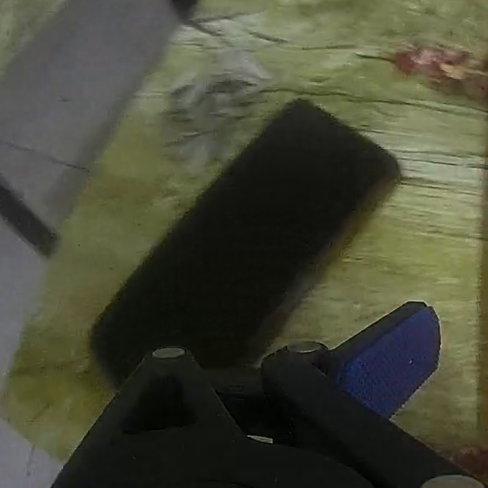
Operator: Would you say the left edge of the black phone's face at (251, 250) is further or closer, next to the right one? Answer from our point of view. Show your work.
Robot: Normal (right, down, forward): x=-0.41, y=-0.47, z=-0.78
Result: further
